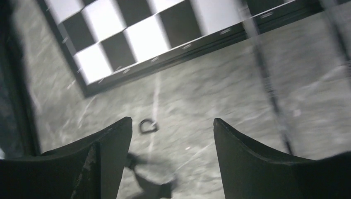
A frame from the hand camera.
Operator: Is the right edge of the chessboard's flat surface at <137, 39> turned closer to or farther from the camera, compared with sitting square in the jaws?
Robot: Closer
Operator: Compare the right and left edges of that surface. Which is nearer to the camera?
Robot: Right
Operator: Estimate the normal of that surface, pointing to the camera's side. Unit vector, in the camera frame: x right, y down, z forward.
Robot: (-0.24, 0.31, -0.92)
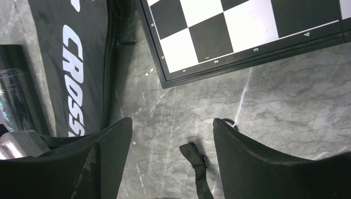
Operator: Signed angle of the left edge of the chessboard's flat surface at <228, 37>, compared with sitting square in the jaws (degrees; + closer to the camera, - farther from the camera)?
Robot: -29
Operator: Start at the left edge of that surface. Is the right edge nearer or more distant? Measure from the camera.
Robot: Nearer
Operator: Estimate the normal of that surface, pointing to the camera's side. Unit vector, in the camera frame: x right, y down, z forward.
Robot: (-0.50, 0.31, -0.81)
